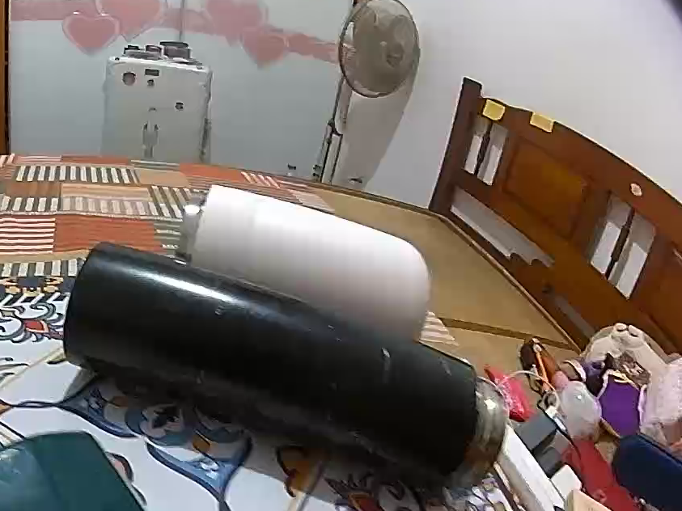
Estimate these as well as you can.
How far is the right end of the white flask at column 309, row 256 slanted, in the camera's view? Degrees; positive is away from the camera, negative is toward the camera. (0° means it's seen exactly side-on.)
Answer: 6
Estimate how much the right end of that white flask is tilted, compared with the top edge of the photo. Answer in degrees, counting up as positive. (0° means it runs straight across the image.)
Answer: -20
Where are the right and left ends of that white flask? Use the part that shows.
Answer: column 430, row 307 and column 183, row 216
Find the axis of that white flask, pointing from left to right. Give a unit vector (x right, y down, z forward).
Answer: x=0.93, y=0.32, z=0.16
